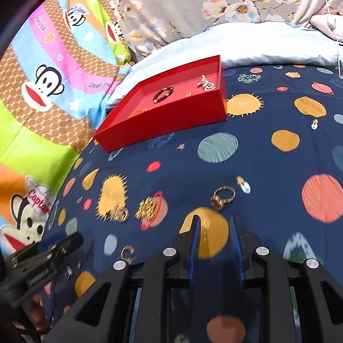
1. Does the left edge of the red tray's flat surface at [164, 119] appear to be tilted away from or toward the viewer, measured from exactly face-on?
away
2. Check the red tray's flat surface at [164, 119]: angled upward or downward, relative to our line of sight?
down
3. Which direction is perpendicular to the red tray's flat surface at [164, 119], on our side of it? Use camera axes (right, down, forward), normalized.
[-0.16, 0.81, -0.56]
